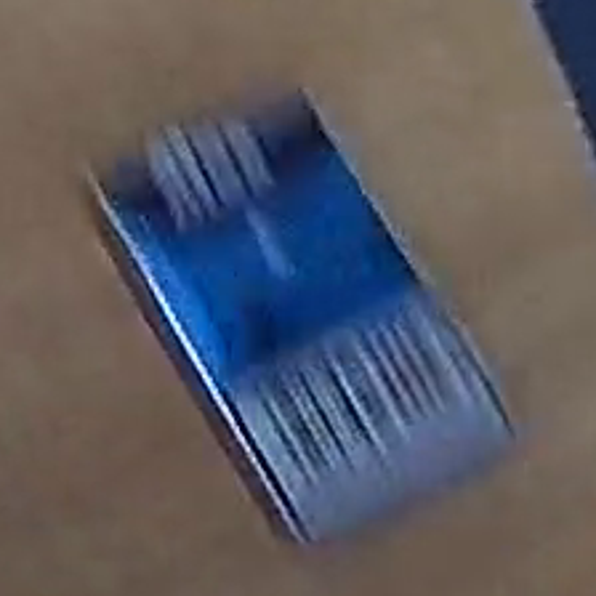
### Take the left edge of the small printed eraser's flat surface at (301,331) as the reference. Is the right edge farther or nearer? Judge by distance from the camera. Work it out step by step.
Normal (right, down, forward): [0.17, -0.32, -0.93]
Result: Farther

